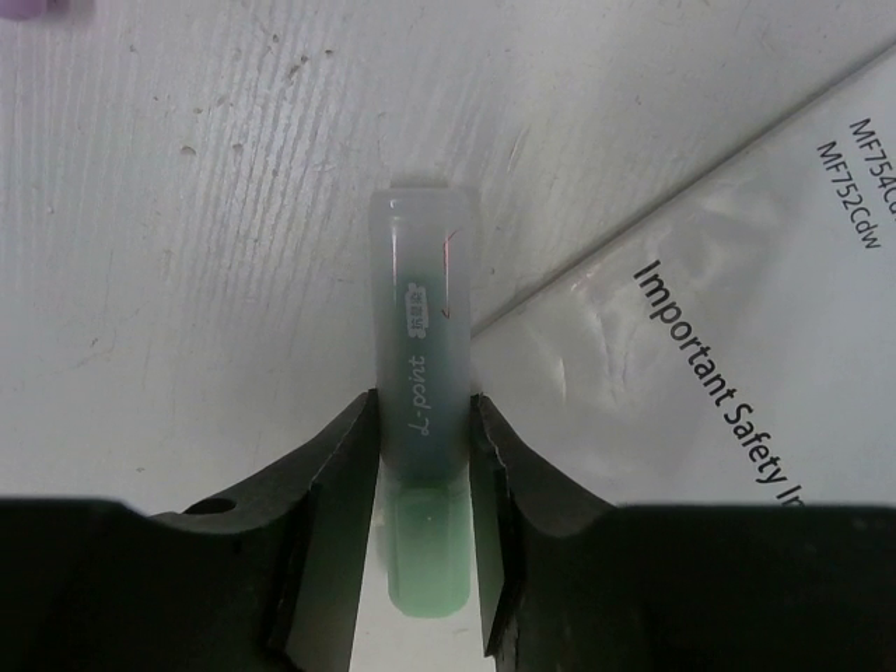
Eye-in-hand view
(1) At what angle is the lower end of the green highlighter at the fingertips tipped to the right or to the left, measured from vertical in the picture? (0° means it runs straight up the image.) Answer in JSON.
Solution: {"direction": "none", "degrees": 0}
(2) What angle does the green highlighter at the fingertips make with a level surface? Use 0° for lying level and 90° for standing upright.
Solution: 12°
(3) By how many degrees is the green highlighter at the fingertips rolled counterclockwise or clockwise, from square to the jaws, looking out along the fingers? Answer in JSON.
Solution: {"direction": "CCW", "degrees": 1}
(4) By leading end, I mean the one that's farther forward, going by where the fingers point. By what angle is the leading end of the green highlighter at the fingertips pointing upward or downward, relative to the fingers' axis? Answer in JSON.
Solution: {"direction": "up", "degrees": 47}
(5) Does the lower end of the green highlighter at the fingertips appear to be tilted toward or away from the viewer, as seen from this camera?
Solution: Away
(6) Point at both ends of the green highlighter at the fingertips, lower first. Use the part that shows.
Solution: (425, 617) and (422, 189)
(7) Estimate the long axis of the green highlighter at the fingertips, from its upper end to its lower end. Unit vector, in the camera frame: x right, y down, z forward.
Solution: [0.00, 0.99, 0.13]
